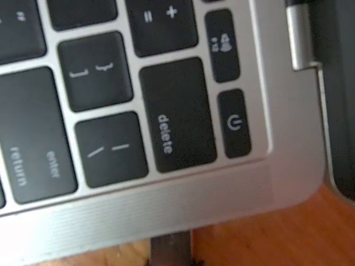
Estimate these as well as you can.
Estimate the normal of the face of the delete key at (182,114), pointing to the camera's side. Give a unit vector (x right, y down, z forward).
(0.11, 0.31, -0.94)
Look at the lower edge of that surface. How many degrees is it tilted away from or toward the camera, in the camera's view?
Away from the camera by 15 deg.
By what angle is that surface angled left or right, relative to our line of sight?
Right by 8 deg.
